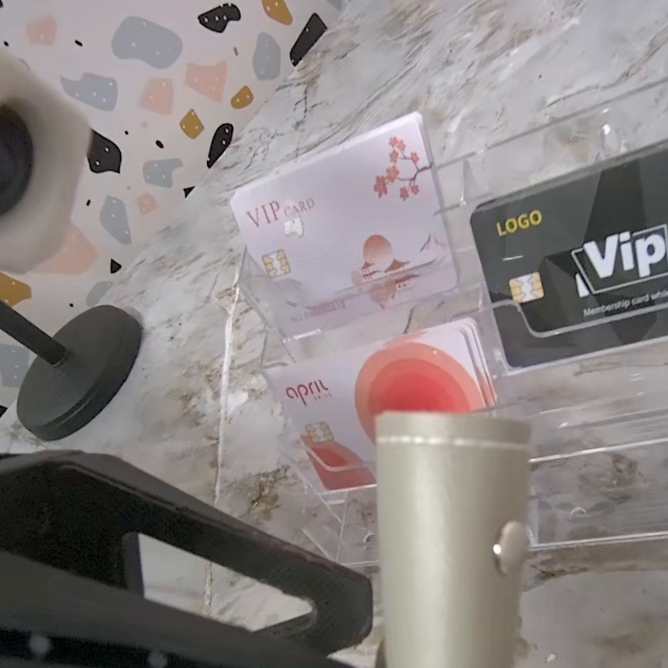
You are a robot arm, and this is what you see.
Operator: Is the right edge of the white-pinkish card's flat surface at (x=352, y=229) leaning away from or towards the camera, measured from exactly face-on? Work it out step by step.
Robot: Normal (right, down, forward): [-0.46, 0.24, -0.86]
Result: Towards the camera.
